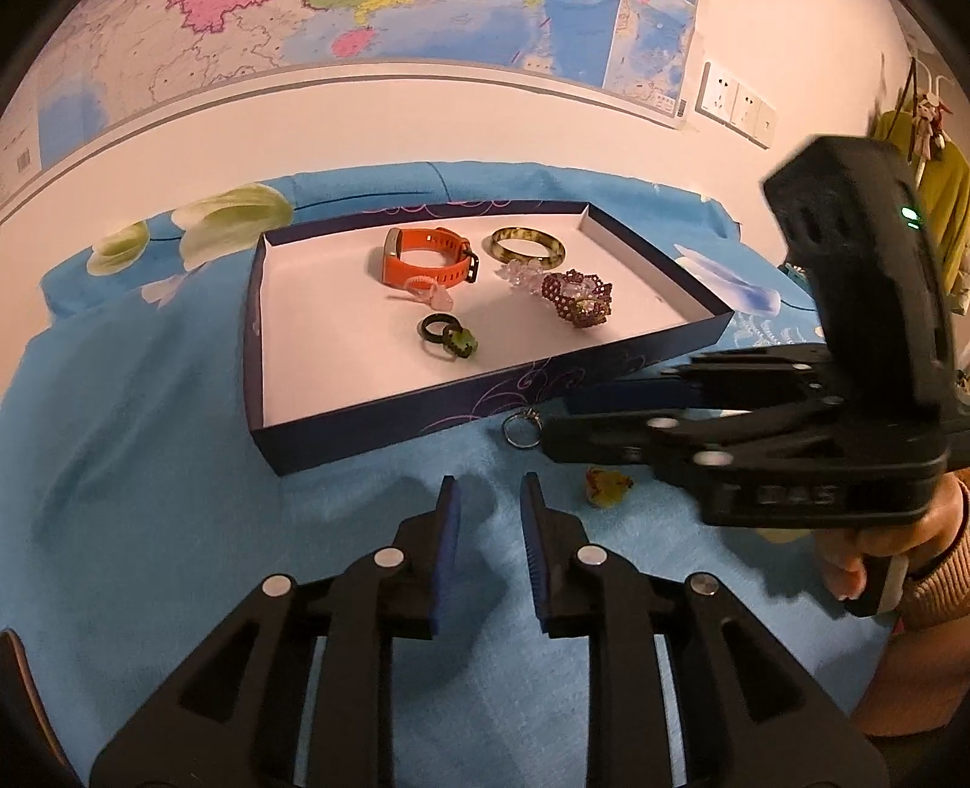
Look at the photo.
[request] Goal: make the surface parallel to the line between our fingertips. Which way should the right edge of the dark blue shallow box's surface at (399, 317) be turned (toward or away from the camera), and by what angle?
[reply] turn it toward the camera by 8°
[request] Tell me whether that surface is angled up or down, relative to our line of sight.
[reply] up
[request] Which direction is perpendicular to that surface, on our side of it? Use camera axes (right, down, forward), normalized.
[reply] [0.14, -0.65, -0.75]
